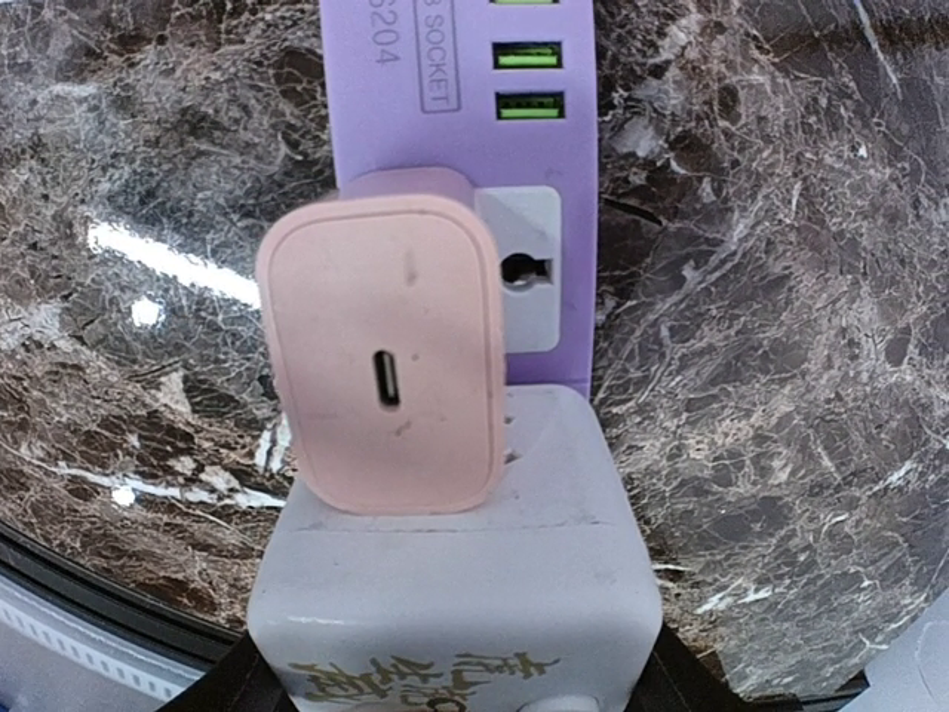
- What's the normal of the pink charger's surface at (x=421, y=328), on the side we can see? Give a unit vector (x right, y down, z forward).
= [0.04, 0.42, -0.91]
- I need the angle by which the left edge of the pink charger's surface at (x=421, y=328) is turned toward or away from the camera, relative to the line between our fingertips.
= toward the camera by 1 degree
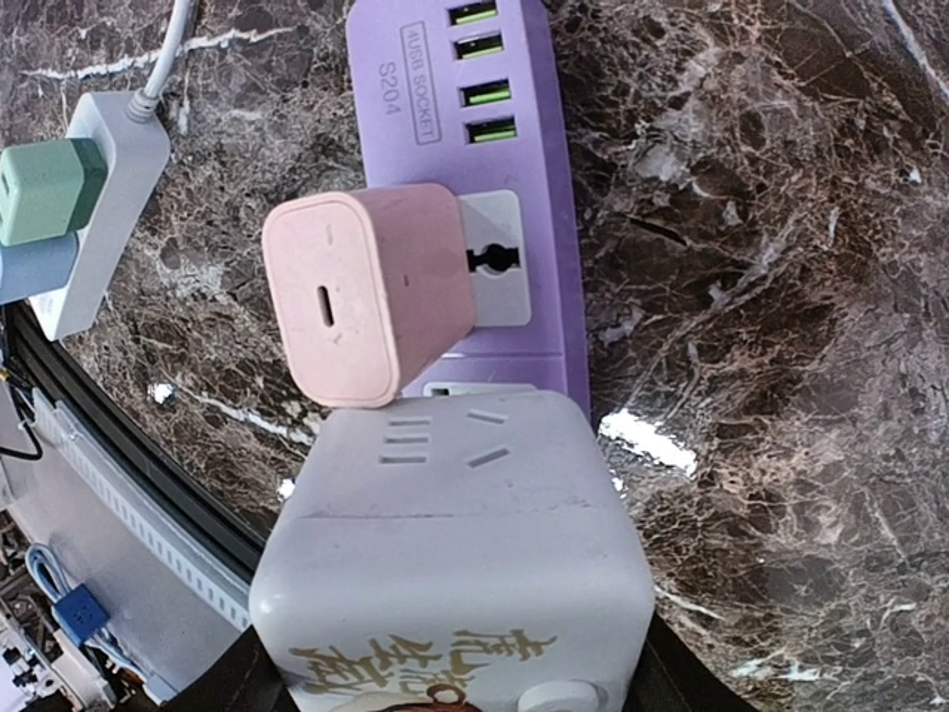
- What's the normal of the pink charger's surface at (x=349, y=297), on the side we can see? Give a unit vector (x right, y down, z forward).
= [-0.34, 0.33, -0.88]
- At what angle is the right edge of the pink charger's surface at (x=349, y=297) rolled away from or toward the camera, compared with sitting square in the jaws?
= toward the camera by 21 degrees
